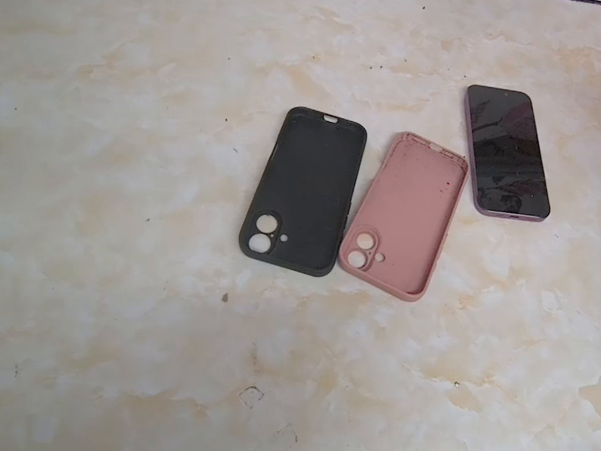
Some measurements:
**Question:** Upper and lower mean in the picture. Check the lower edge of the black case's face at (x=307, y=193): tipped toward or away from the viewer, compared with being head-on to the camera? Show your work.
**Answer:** Normal (right, down, forward): x=0.01, y=-0.53, z=-0.85
Result: Toward.

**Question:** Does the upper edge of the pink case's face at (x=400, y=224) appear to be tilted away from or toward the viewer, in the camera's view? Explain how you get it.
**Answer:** Normal (right, down, forward): x=0.00, y=-0.54, z=-0.84
Result: Away.

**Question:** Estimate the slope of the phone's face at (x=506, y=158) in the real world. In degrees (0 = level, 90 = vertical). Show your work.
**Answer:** Normal (right, down, forward): x=0.00, y=-0.52, z=-0.85
Up: x=0.01, y=-0.54, z=-0.84
Result: 2 deg.

